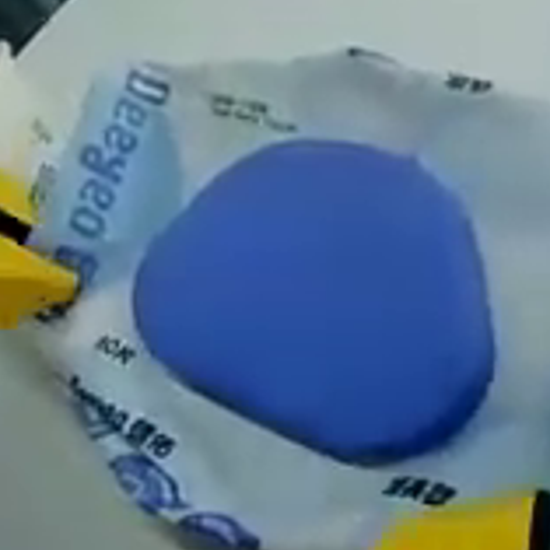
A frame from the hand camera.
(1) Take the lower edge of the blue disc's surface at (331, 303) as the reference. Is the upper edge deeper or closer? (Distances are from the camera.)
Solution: Deeper
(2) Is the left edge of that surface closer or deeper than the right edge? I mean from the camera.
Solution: Deeper
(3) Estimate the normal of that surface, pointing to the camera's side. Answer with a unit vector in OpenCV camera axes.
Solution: x=-0.54, y=-0.46, z=-0.71
